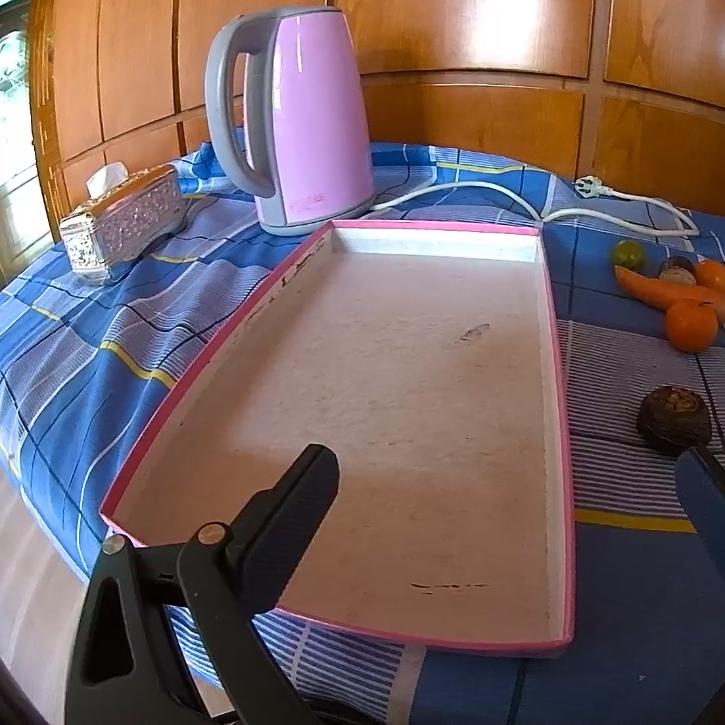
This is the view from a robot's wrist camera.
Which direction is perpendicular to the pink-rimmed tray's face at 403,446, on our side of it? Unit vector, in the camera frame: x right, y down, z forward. [-0.15, -0.75, -0.64]
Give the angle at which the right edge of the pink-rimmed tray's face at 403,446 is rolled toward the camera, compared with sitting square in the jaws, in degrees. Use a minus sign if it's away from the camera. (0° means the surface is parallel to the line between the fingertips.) -3
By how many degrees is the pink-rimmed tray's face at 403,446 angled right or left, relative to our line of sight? left by 8 degrees
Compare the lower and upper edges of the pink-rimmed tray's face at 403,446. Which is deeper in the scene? upper
